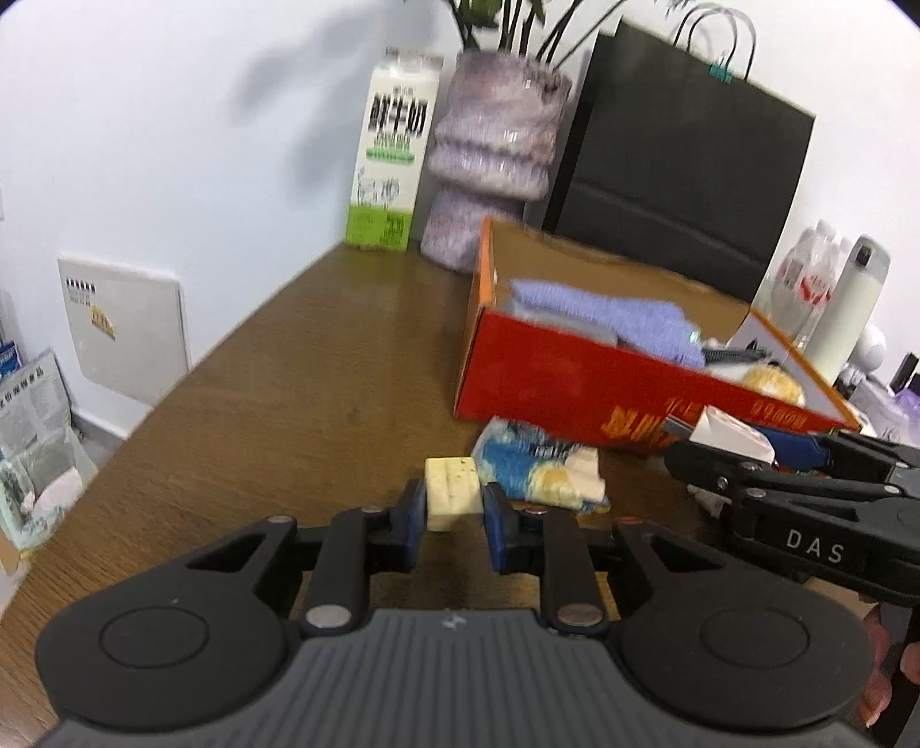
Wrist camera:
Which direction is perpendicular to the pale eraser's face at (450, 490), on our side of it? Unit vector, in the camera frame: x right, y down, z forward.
(-0.02, -0.89, -0.45)
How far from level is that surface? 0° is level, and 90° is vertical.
15 degrees
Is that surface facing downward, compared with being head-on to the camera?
no
